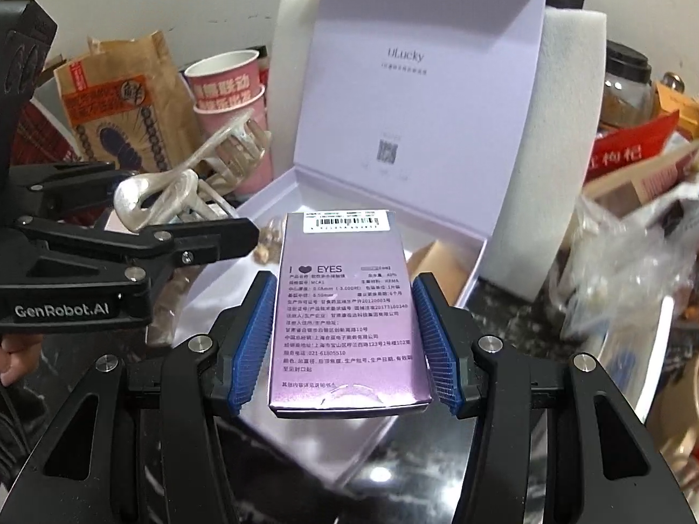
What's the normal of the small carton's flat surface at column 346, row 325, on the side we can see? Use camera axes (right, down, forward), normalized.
x=0.00, y=-0.61, z=-0.79
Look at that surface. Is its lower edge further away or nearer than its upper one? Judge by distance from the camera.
Nearer
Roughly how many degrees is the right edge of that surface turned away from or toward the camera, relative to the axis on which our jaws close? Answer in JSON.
{"direction": "toward", "degrees": 1}
